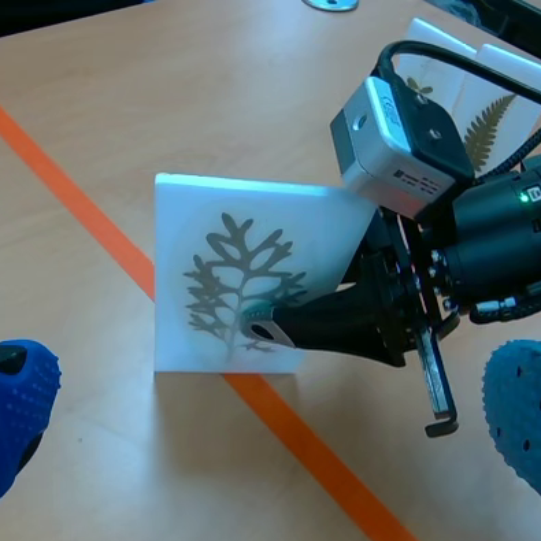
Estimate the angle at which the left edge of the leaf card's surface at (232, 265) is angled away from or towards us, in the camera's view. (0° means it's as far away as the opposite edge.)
towards us by 2°
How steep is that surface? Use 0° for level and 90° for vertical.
88°
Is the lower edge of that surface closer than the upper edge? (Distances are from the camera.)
no
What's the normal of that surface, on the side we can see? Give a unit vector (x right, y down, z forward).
x=0.06, y=0.75, z=-0.66
